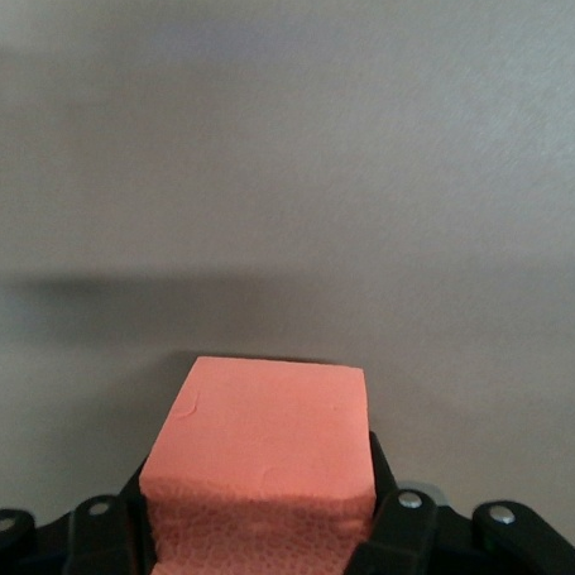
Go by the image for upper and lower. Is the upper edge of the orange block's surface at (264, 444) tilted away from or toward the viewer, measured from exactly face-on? Away.
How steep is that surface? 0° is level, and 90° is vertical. 80°.
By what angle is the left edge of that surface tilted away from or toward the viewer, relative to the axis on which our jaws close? Toward by 3°.
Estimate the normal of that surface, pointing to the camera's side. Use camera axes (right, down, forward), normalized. (0.04, -0.94, -0.35)
